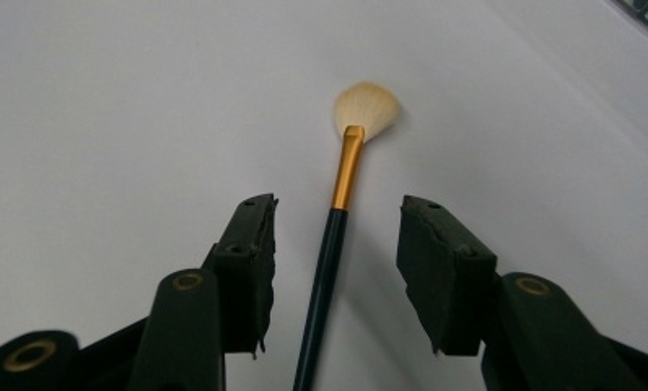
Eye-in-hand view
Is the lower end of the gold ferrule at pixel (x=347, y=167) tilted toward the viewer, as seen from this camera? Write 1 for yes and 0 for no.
1

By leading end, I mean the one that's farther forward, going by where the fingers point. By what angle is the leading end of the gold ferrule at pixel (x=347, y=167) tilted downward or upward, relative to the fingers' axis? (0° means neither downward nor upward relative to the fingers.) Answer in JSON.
{"direction": "up", "degrees": 59}

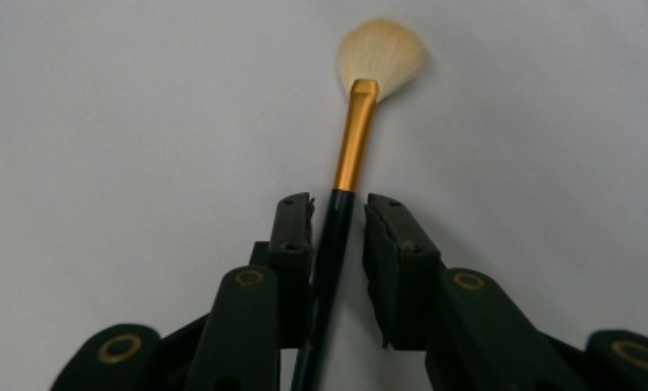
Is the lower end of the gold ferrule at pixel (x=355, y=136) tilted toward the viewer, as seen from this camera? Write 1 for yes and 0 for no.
1

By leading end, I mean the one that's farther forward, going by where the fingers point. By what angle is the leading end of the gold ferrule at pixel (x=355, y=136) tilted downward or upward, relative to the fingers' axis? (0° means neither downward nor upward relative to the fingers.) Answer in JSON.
{"direction": "up", "degrees": 67}

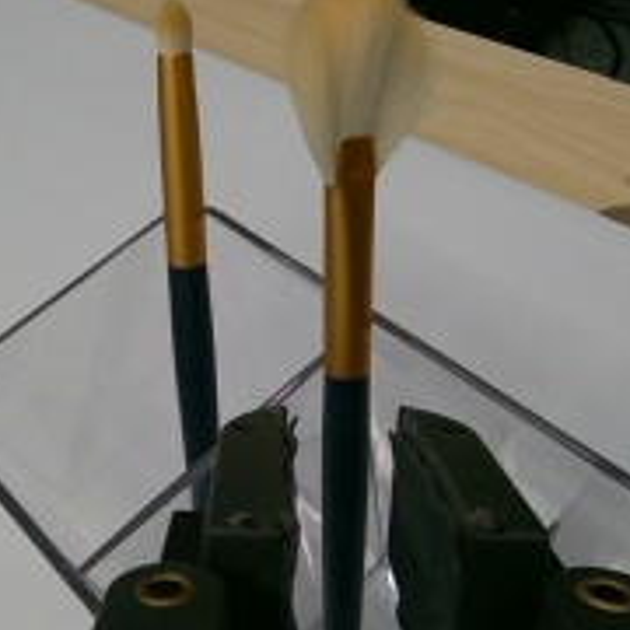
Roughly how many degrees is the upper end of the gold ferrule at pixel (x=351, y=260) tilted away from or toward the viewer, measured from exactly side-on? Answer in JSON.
{"direction": "toward", "degrees": 12}

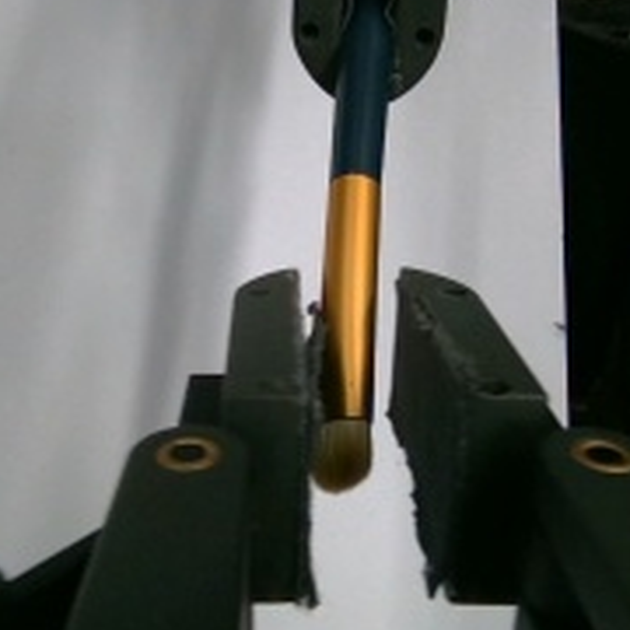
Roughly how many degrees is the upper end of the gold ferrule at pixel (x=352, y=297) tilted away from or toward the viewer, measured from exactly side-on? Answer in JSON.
{"direction": "away", "degrees": 5}

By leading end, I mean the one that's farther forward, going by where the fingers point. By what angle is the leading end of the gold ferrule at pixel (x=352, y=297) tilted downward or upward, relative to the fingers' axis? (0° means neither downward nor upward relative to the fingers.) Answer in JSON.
{"direction": "up", "degrees": 67}

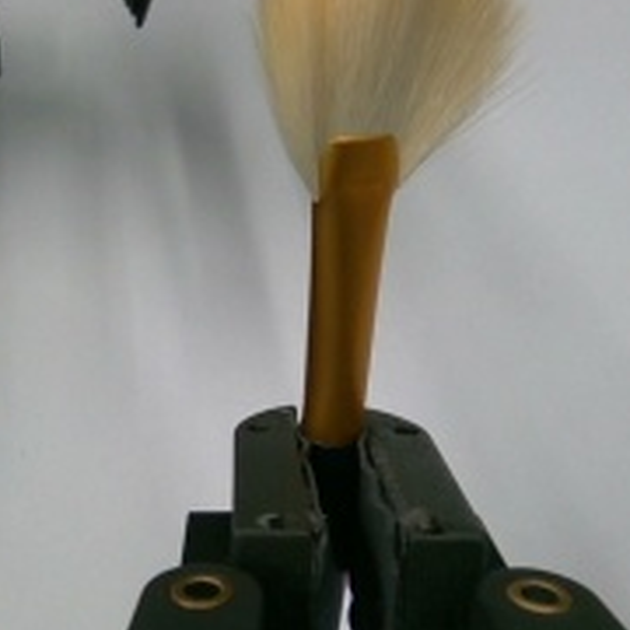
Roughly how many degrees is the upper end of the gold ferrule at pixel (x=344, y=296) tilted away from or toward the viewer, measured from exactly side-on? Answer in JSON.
{"direction": "toward", "degrees": 28}

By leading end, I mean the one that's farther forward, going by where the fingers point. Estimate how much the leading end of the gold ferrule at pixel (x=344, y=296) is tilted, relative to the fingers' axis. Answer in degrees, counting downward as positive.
72

